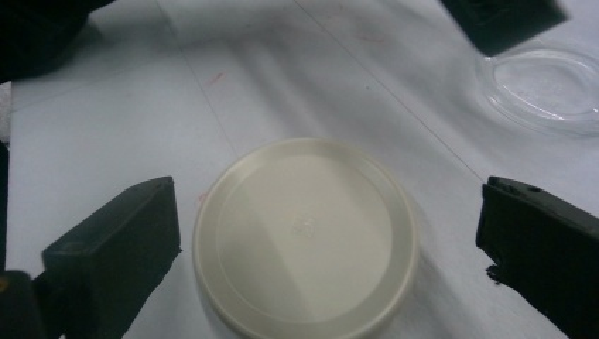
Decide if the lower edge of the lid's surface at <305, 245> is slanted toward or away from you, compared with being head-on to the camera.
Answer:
Toward
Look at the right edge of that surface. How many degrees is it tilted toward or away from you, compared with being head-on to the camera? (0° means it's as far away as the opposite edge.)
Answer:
Toward by 2°
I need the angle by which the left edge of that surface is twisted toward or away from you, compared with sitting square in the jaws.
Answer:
Away by 4°
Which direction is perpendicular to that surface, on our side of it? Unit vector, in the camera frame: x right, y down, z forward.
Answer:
x=-0.06, y=-0.53, z=-0.85
